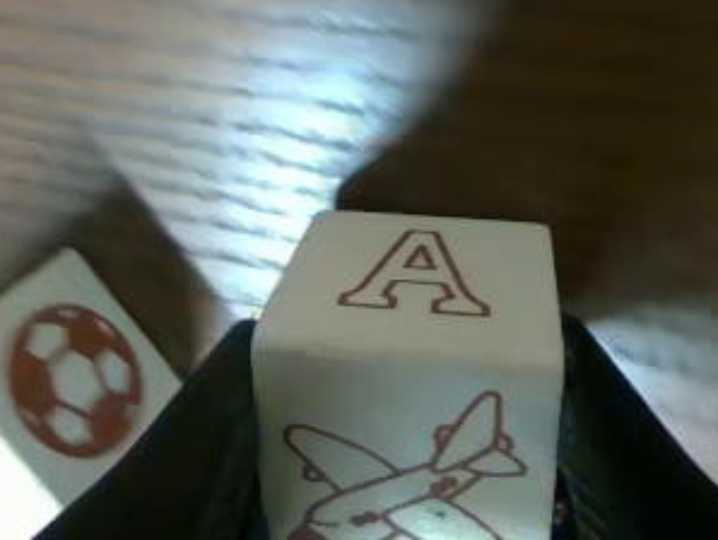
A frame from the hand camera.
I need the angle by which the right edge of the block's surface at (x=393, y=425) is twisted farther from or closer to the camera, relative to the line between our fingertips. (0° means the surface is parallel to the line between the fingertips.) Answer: Closer to the camera by 5°.
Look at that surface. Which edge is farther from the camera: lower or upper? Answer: The lower edge.
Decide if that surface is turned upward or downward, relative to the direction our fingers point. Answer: Upward.
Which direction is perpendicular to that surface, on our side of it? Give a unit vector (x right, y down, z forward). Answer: [-0.14, 0.45, -0.88]
